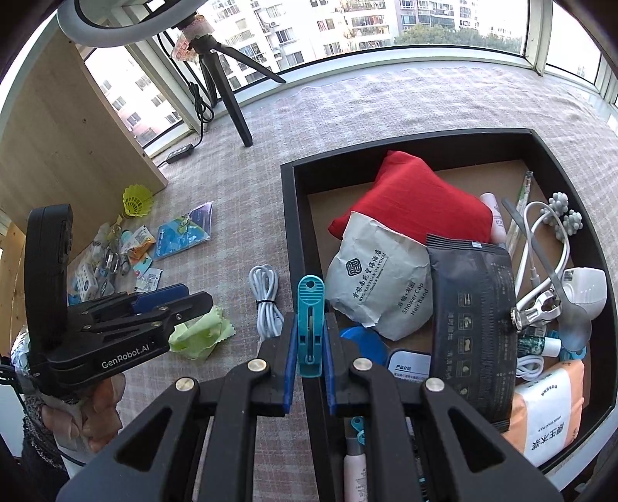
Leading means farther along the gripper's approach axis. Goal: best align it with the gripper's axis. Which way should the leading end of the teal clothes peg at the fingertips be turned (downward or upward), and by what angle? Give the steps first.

Ends: upper (311,275); lower (310,378)
Axis, lower to upper (right, down, forward): [0.01, -1.00, 0.03]
Fingers: [0.00, -0.23, 0.97]
Result: turn it 75 deg down

